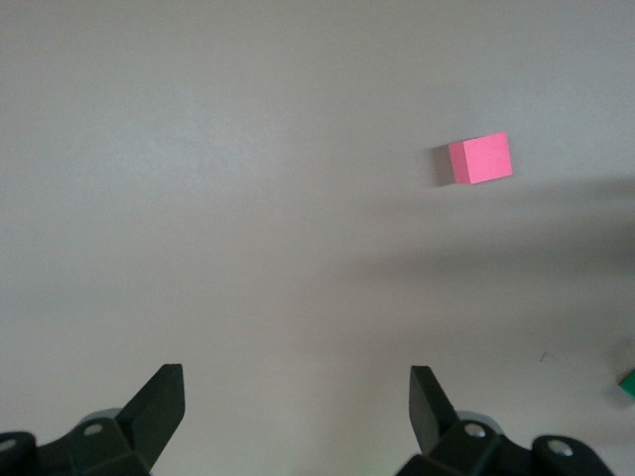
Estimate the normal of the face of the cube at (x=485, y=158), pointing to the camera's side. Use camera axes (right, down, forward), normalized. x=-0.04, y=0.18, z=-0.98
